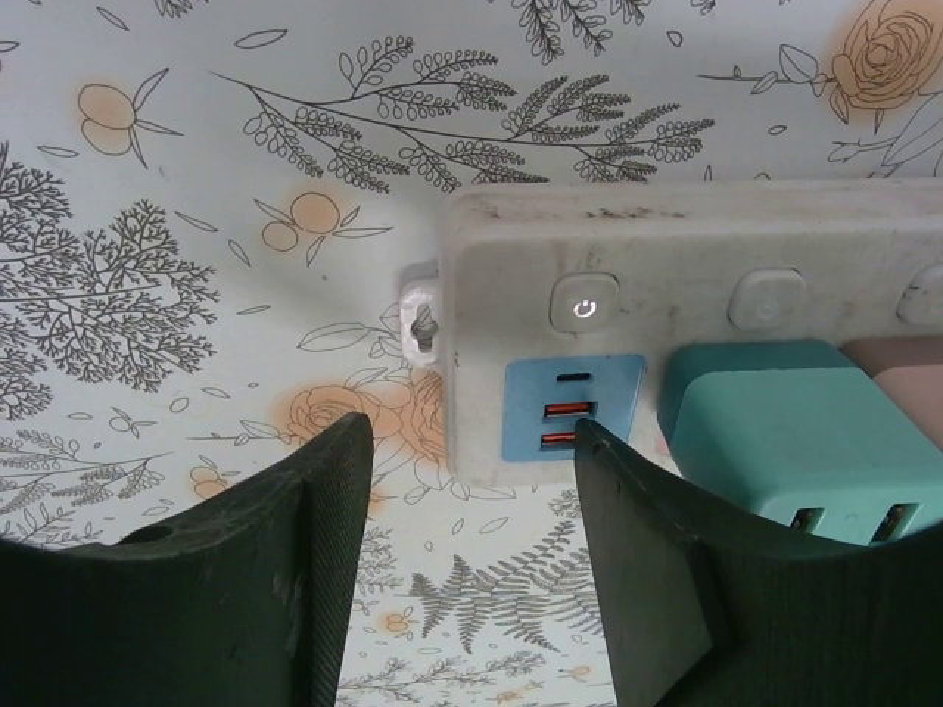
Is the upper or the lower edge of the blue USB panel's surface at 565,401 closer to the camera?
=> Upper
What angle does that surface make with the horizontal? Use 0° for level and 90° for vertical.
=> 1°
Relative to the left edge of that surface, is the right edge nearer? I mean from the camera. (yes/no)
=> No
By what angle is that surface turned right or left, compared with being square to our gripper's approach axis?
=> Right by 6°
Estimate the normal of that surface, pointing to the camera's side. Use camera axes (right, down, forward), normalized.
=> x=0.09, y=0.59, z=-0.80
